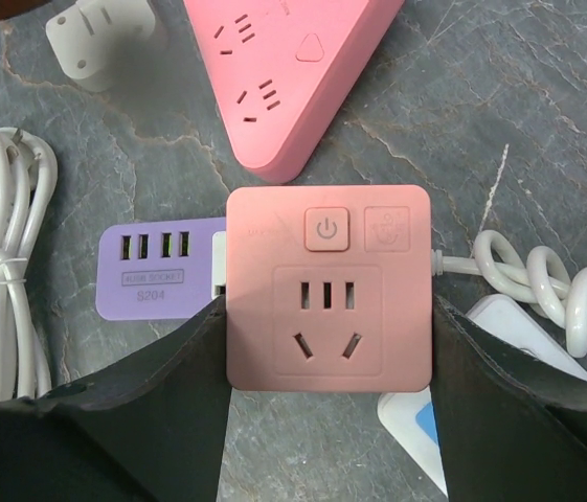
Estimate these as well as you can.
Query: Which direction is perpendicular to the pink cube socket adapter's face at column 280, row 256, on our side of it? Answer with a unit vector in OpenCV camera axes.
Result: [-0.13, -0.07, -0.99]
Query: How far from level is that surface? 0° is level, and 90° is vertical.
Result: 9 degrees
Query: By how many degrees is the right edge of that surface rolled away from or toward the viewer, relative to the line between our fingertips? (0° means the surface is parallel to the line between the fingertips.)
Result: Toward the viewer by 2 degrees
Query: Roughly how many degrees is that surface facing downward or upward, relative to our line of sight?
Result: Upward by 3 degrees
